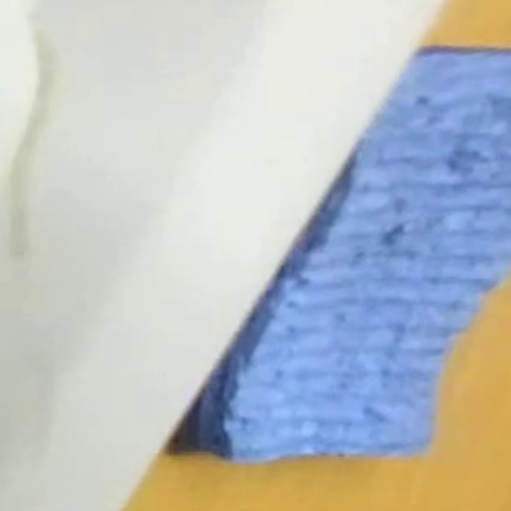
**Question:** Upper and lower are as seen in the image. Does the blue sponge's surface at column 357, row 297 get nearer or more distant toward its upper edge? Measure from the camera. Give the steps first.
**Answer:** Normal (right, down, forward): x=0.54, y=0.34, z=-0.77
Result: nearer

